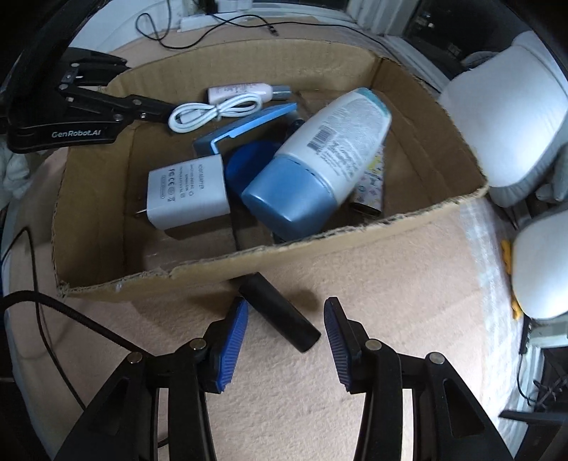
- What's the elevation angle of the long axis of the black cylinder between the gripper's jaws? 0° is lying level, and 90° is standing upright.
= 0°
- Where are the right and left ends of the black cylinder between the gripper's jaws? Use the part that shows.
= (x=312, y=345) and (x=245, y=278)
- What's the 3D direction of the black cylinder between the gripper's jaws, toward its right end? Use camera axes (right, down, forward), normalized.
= [0.70, 0.70, -0.17]
